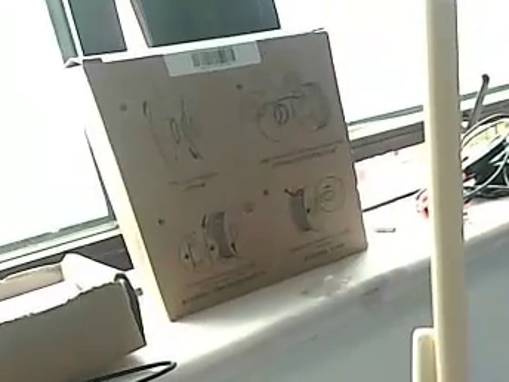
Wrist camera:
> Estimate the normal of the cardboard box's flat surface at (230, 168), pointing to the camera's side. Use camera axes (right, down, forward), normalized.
x=0.39, y=0.07, z=-0.92
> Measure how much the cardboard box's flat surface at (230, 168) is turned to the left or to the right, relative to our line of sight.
21° right.
